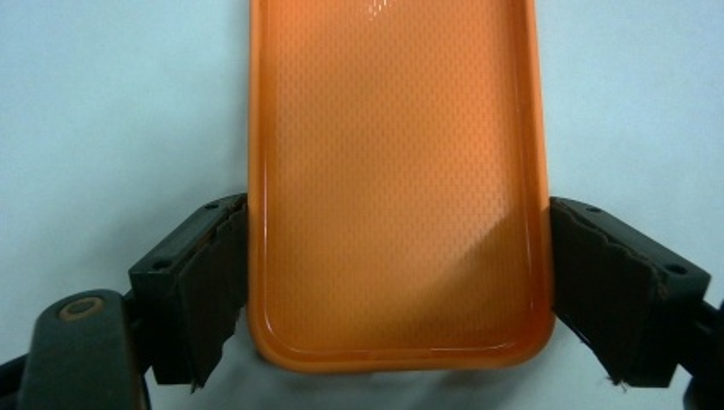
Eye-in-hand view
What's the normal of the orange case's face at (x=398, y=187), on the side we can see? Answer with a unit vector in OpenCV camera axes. x=-0.01, y=-0.10, z=-0.99
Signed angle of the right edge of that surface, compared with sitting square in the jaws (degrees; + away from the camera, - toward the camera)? -1
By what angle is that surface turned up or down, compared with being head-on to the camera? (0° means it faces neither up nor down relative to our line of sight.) up by 8 deg
